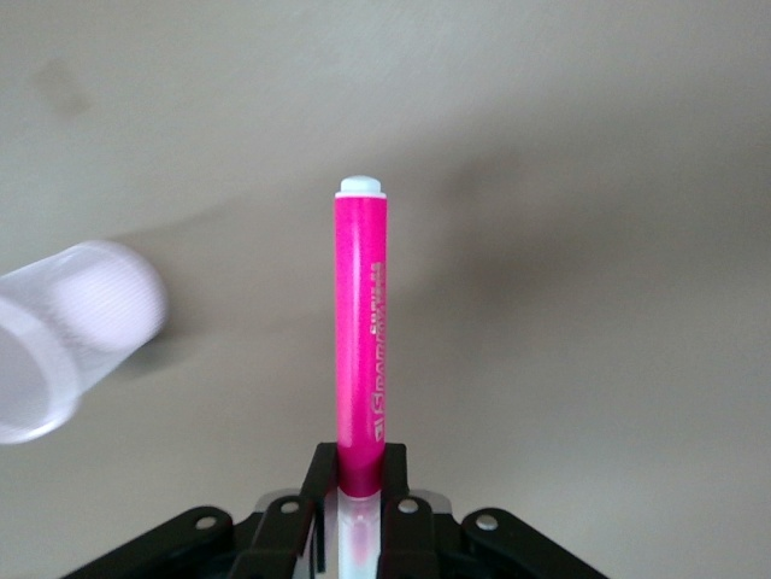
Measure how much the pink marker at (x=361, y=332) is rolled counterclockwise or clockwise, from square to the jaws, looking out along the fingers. Clockwise by 2°
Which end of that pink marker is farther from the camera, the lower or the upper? Lower
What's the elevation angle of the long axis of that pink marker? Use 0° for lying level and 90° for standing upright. 9°
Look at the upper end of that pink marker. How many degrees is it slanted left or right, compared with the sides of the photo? 0°
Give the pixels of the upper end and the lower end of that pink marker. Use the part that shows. (x=361, y=176) and (x=361, y=496)
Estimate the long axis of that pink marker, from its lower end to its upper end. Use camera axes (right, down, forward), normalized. (0.01, -0.97, -0.25)
